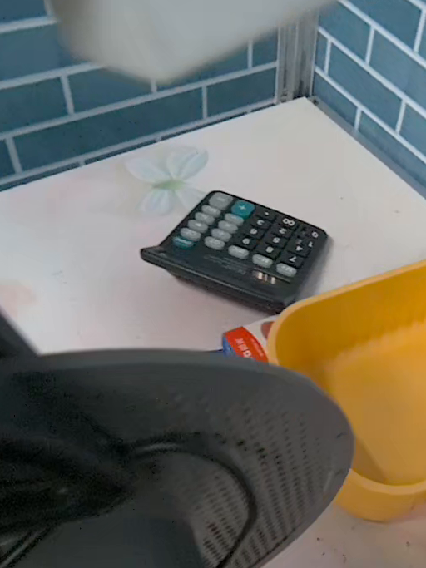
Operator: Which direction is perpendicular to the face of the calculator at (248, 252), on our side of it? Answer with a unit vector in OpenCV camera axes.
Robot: x=0.06, y=-0.80, z=-0.60
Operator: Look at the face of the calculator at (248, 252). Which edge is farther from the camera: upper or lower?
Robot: upper
